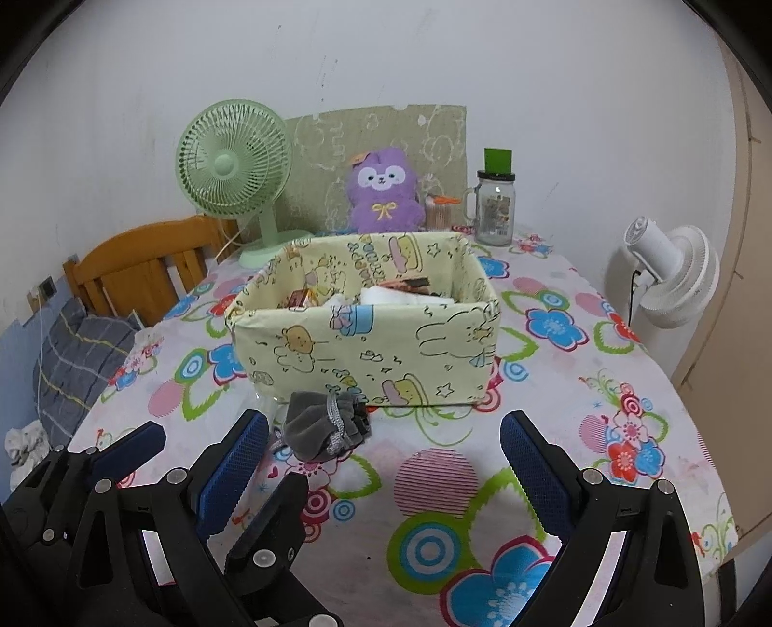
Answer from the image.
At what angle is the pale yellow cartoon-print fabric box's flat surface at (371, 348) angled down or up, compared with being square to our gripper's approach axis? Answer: 21° down
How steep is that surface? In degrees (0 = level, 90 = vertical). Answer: 90°
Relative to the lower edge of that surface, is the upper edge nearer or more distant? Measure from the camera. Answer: Nearer
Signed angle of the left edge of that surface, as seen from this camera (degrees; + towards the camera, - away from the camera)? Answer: -5
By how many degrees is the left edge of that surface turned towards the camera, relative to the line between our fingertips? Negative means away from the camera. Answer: -2
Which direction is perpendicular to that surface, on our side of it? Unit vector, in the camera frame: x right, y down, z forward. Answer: (-0.03, 0.54, -0.84)
